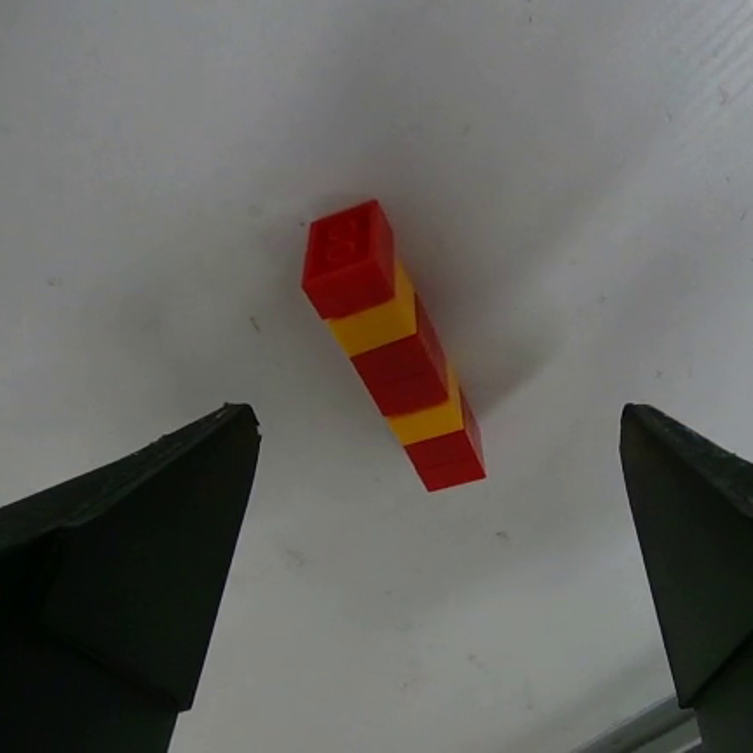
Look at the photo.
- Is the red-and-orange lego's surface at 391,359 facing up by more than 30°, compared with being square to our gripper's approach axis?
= no
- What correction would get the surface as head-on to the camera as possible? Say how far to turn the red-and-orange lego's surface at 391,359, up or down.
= turn it 38° up
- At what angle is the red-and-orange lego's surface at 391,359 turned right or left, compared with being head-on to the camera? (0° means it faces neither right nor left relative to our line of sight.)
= 2° left
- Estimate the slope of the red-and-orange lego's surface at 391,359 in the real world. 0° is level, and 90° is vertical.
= 3°
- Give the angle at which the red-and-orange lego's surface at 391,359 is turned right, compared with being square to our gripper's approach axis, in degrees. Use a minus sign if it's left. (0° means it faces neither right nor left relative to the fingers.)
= 3
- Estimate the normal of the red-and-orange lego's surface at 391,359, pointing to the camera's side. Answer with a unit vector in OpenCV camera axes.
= (-0.04, 0.63, -0.77)
